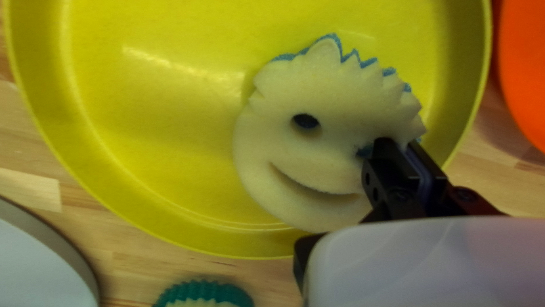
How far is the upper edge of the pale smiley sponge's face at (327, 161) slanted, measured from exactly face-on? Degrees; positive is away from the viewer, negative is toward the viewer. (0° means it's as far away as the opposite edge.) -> -30
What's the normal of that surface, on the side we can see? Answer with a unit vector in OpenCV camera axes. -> [-0.23, 0.48, -0.85]
